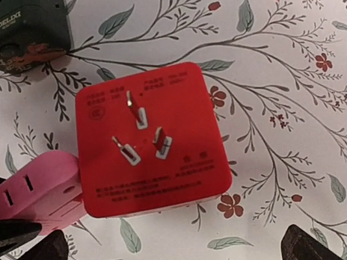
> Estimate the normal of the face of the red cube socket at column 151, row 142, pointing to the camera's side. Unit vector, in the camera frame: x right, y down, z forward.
(-0.10, -0.27, -0.96)
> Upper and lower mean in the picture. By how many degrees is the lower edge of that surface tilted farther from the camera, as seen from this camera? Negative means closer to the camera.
-13
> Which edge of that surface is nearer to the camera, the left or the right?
right
